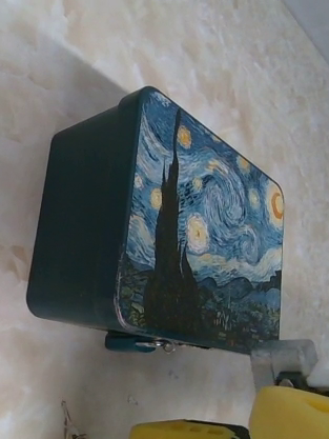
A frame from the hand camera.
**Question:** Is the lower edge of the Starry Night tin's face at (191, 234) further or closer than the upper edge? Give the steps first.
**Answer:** Normal (right, down, forward): x=0.81, y=-0.12, z=-0.57
Result: closer

